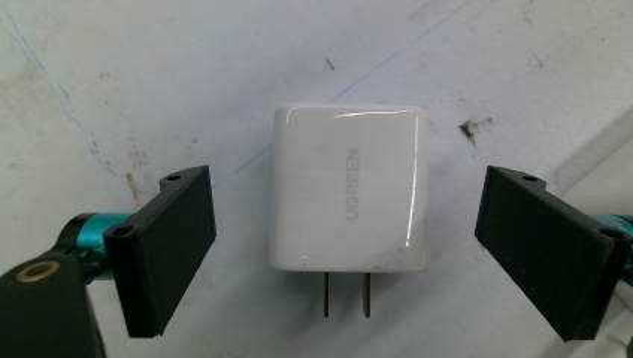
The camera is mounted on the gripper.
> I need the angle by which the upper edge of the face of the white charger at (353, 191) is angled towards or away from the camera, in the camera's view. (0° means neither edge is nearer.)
2 degrees away.
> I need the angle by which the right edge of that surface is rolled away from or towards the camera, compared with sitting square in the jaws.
1 degree towards.
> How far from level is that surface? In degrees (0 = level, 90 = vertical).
3 degrees.
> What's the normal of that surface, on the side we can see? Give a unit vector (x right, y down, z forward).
[-0.01, -0.08, -1.00]
